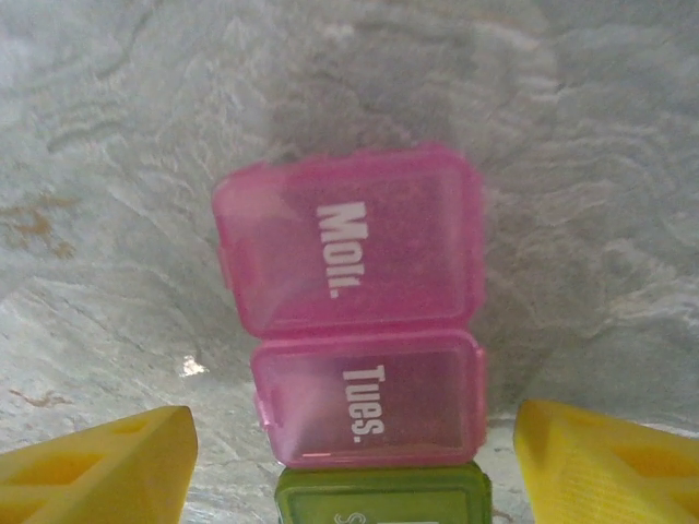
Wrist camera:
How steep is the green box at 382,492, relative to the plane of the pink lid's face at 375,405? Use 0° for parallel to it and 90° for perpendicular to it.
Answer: 0°
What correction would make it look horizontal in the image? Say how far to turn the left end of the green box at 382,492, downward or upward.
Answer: 0°
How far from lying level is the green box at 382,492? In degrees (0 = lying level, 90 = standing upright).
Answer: 0°
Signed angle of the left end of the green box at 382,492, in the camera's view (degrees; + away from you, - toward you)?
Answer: 3
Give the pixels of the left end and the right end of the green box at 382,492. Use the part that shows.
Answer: 275,492 and 492,492
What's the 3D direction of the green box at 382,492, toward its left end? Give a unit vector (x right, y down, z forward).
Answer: x=-0.99, y=0.06, z=0.11
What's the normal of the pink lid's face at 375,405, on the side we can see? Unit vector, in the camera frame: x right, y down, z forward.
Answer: x=-0.08, y=0.34, z=-0.94
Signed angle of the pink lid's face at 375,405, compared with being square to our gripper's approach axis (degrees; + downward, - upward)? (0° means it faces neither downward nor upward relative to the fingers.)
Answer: -5
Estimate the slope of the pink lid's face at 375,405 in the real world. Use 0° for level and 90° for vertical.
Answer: 1°
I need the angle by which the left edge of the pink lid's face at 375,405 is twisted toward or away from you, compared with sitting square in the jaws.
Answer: 4° away
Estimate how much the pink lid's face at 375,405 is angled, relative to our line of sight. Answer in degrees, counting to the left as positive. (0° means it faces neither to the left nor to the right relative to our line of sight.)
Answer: 2
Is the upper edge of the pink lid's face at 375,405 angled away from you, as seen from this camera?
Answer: nope
